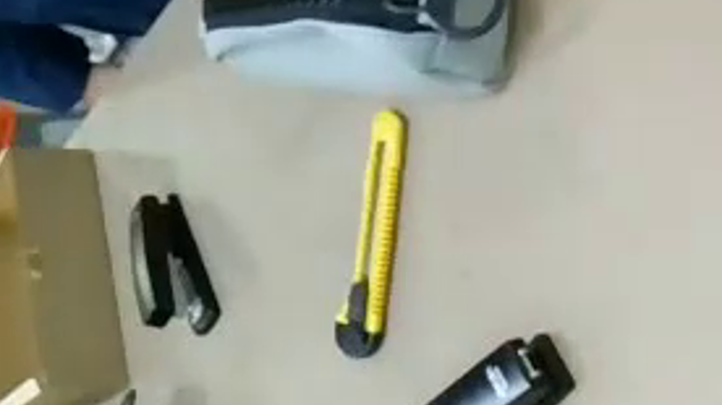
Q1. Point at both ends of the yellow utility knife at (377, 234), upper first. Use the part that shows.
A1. (392, 111) and (358, 357)

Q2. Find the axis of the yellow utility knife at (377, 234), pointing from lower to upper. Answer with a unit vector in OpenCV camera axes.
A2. [0.13, -0.99, -0.04]

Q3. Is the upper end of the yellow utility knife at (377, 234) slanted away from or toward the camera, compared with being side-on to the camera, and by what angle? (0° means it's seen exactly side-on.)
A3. 4° toward

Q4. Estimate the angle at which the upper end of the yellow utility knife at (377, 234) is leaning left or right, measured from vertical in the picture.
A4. 8° right

